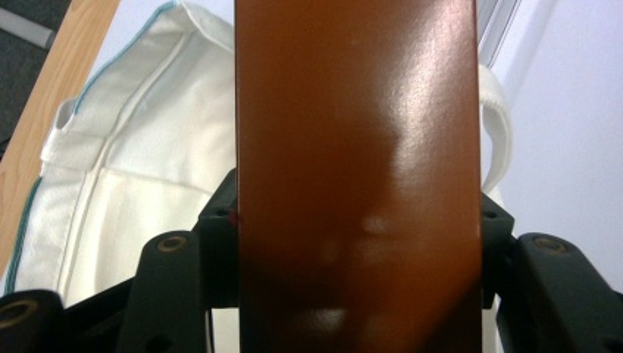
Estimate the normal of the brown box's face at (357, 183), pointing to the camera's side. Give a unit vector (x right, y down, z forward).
(-0.03, 0.01, -1.00)
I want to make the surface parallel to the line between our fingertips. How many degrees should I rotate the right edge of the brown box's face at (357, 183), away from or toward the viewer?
Turn it 2 degrees away from the viewer
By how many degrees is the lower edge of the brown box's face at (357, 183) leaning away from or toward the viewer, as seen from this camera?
2 degrees away from the viewer
